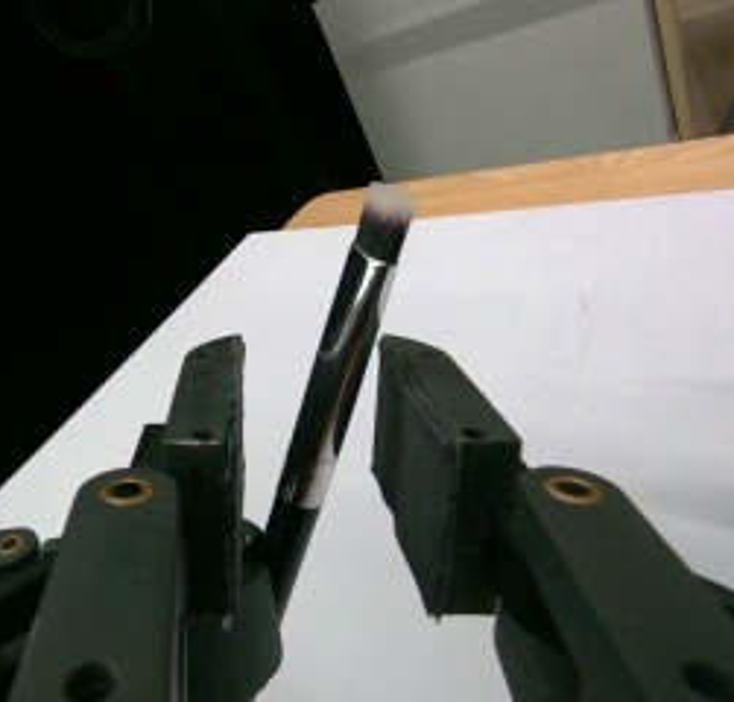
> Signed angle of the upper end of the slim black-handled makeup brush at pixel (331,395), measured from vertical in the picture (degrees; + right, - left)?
17
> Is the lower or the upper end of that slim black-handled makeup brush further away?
the lower end
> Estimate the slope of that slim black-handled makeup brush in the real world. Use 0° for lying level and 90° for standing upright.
48 degrees
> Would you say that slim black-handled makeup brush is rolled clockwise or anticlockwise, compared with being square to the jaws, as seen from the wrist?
clockwise
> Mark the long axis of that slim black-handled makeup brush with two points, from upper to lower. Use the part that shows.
(396,187) and (264,607)
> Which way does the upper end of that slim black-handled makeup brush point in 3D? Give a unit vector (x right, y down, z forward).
[0.29, -0.89, -0.36]
